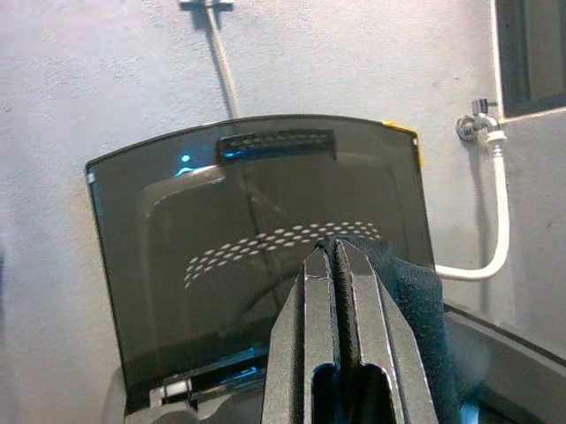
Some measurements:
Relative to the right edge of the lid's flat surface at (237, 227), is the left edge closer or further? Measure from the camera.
closer
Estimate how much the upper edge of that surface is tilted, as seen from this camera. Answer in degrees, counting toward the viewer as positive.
6
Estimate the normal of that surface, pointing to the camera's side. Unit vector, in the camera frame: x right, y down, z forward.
(0.36, 0.06, -0.93)
